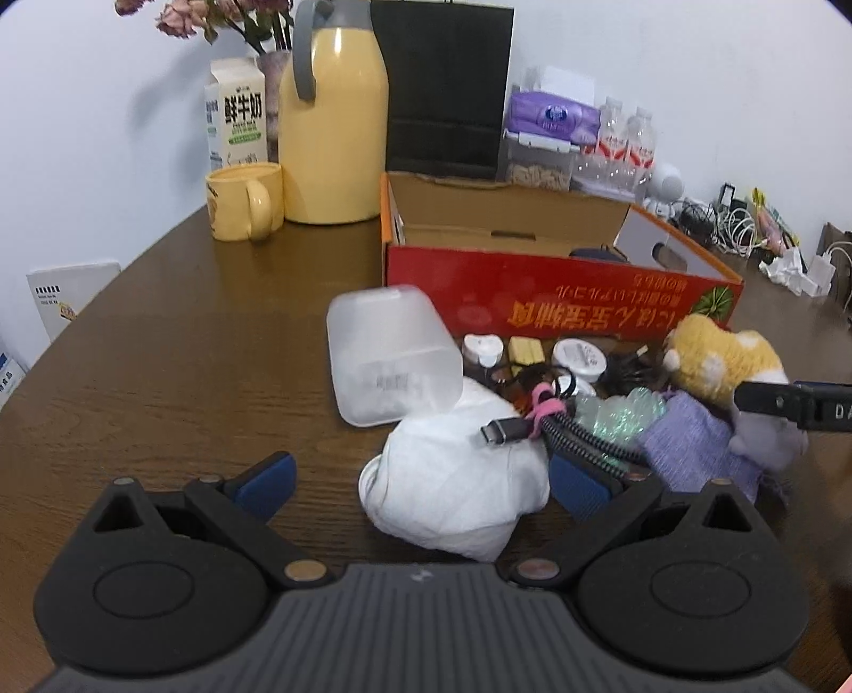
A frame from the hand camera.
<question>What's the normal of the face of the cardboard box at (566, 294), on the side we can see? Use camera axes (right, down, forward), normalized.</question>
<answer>(0.10, 0.62, -0.78)</answer>
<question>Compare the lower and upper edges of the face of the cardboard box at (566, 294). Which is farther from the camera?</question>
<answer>Lower</answer>
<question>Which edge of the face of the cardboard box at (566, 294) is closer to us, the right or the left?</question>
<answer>Left</answer>
